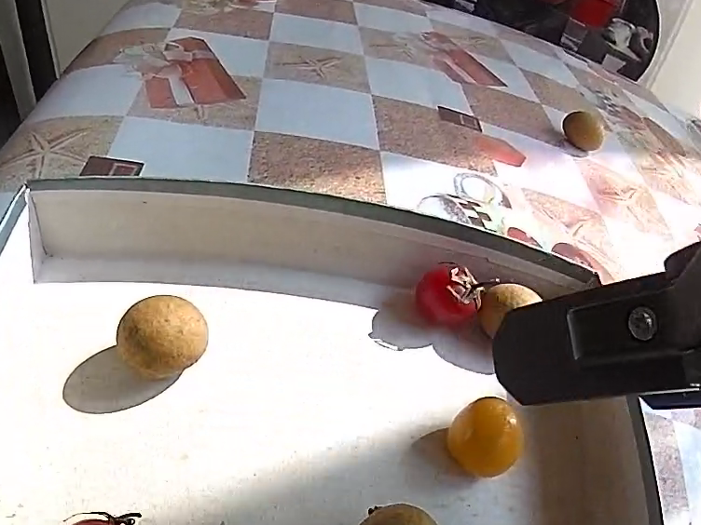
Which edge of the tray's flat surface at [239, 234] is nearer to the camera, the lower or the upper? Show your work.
Normal (right, down, forward): x=0.06, y=0.59, z=-0.81
Result: Upper.
